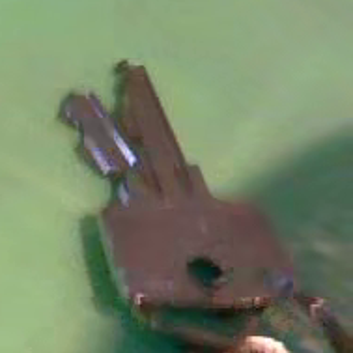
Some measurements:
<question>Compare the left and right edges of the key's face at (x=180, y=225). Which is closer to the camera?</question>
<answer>left</answer>
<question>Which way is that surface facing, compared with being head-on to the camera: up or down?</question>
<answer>up</answer>
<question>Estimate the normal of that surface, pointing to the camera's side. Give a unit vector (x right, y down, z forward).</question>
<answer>(0.42, -0.66, -0.63)</answer>
